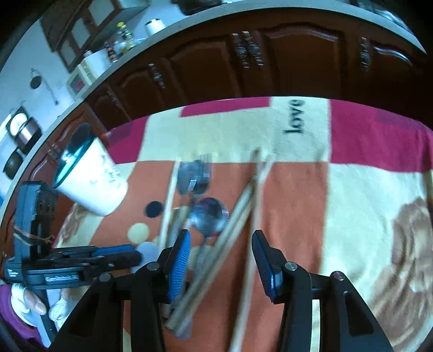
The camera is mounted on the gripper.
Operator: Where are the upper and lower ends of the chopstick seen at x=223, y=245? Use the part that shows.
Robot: x=270, y=153 and x=171, y=331
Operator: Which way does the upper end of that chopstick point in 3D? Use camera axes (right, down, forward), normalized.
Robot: [0.48, -0.75, 0.46]
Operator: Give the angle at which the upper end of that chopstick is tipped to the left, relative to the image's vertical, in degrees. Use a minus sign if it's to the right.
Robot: -29
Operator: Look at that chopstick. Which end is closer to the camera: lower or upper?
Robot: Lower.
